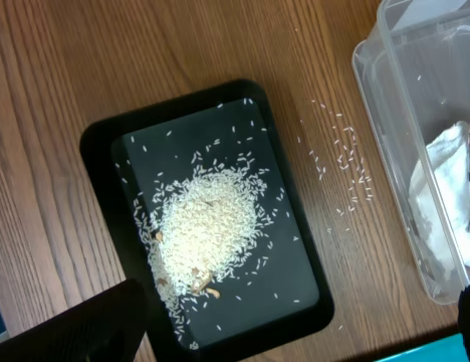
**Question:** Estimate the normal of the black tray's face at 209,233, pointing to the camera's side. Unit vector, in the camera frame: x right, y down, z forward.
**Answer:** [-0.10, 0.02, -0.99]

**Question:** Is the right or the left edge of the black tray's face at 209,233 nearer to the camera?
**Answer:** The right edge

